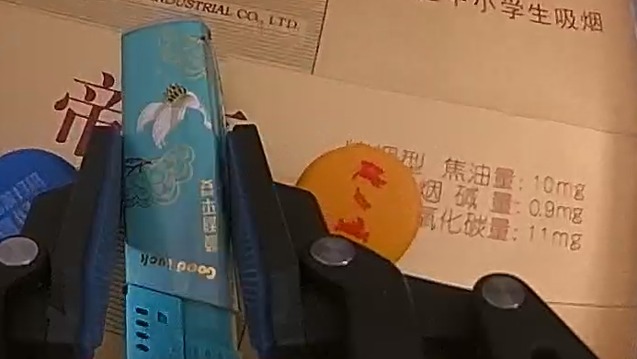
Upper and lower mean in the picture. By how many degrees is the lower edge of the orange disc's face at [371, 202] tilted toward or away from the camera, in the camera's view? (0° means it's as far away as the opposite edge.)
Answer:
10 deg toward
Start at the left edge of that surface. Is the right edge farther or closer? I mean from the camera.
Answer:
farther
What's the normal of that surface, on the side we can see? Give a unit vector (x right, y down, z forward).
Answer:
(0.14, -0.20, -0.97)
